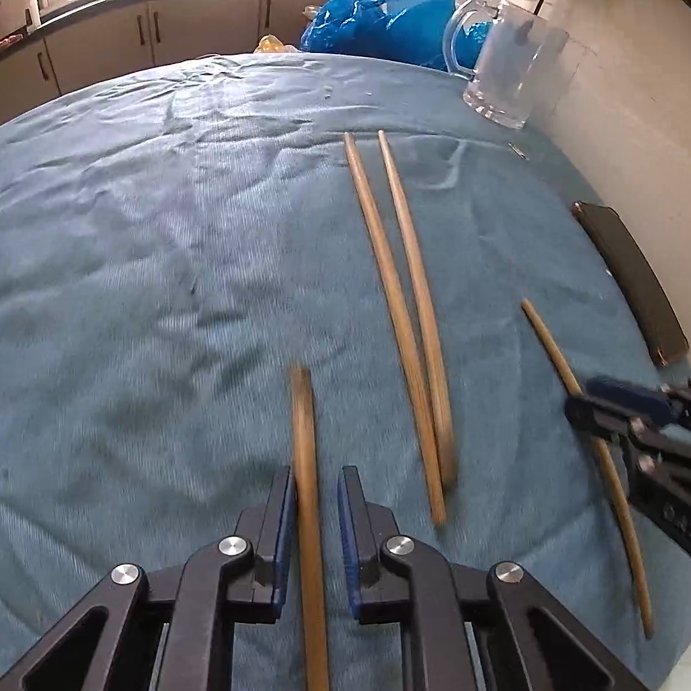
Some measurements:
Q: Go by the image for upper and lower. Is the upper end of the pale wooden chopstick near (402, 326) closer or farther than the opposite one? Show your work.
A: Ends: upper (343, 134); lower (440, 525)
Axis, lower to upper (right, down, forward): x=-0.15, y=-0.90, z=0.41
Result: farther
